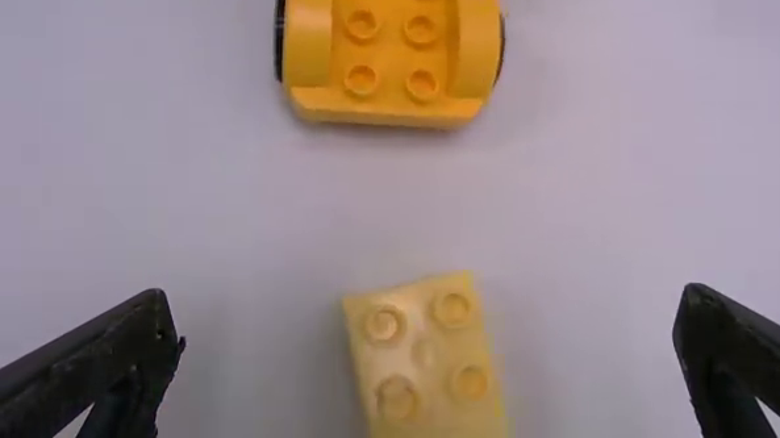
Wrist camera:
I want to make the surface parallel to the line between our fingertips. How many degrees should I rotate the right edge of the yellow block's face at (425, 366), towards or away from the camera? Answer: Turn it towards the camera by 13°.
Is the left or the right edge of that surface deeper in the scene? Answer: Right.
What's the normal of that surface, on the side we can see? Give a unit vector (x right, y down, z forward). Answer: x=0.15, y=-0.19, z=-0.97
